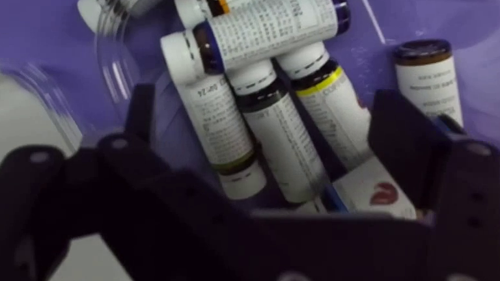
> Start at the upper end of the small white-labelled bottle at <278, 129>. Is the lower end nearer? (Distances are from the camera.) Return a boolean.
false
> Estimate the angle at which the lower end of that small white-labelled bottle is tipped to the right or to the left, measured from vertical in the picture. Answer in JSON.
{"direction": "right", "degrees": 25}
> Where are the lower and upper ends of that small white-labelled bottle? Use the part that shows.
<312, 199> and <247, 63>
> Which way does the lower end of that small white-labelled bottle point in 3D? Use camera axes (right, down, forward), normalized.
[0.40, 0.84, 0.37]
